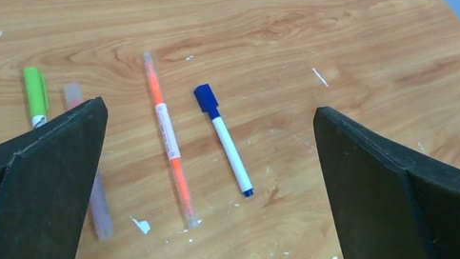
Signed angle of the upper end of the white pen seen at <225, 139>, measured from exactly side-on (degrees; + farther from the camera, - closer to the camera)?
10
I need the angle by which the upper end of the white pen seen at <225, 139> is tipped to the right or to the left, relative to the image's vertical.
to the left by 24 degrees
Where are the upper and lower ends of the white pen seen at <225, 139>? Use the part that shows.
<200, 85> and <251, 196>
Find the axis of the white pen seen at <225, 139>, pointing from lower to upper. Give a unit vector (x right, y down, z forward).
x=-0.41, y=-0.89, z=0.19
